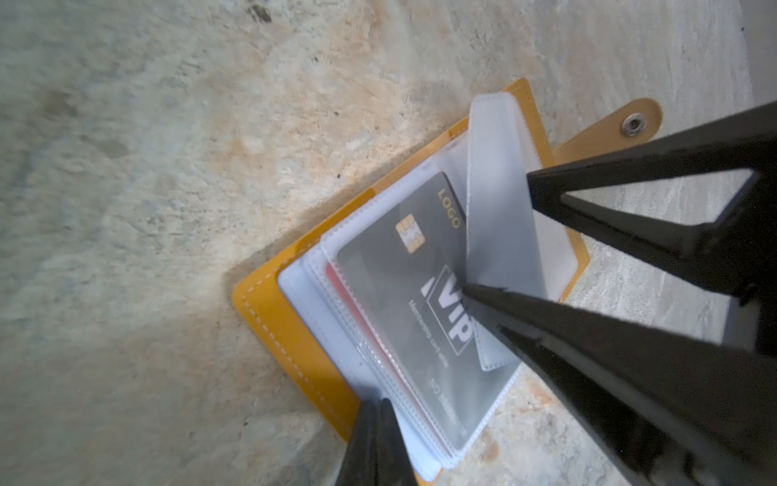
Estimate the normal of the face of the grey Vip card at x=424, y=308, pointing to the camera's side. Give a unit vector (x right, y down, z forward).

[0.49, -0.09, -0.87]

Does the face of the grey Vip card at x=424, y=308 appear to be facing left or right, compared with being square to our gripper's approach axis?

Right

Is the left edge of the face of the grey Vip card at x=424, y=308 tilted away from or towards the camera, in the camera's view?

Towards

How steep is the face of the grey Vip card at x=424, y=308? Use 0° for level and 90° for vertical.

1 deg

